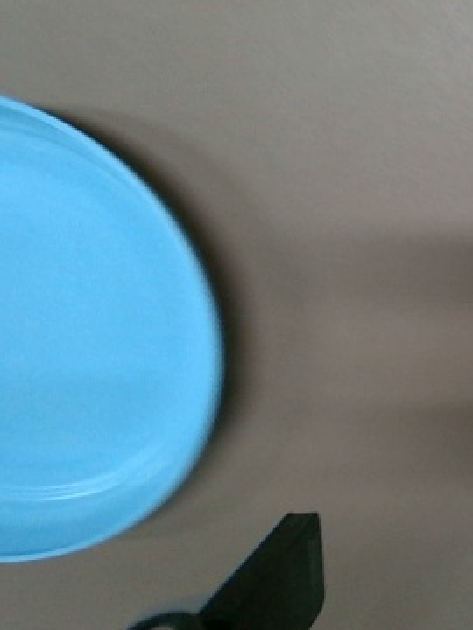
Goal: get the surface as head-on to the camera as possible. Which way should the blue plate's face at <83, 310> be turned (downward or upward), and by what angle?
turn it upward by 16°
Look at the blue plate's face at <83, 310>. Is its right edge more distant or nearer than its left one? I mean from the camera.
nearer
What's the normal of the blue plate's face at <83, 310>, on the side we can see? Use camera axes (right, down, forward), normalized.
[-0.46, 0.22, -0.86]
